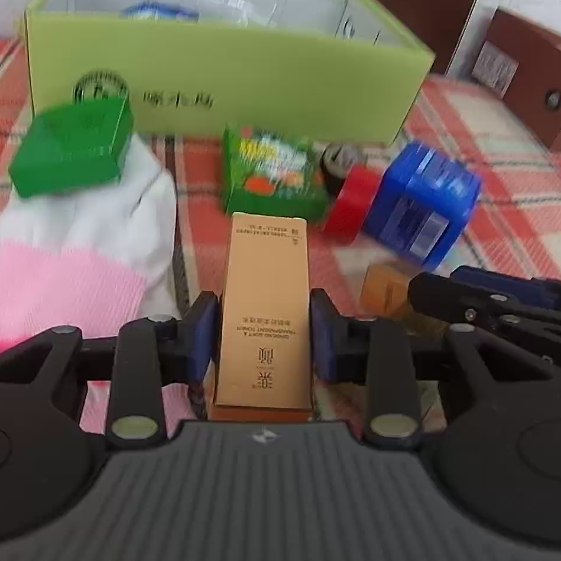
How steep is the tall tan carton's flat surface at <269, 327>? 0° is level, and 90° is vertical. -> 9°.
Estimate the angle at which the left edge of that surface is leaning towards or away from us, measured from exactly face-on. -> Towards us by 5°.
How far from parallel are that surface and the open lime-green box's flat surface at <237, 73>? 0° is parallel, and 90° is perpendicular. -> 88°.
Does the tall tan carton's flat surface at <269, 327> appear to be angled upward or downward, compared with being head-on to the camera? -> Upward.
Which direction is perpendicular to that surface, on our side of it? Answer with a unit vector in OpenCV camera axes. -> x=0.10, y=-0.57, z=-0.82
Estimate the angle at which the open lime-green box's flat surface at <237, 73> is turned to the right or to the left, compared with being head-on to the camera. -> To the right by 11°.
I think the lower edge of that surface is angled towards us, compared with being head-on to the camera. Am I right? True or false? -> False.
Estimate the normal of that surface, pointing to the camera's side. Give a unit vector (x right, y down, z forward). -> x=0.23, y=0.83, z=-0.50
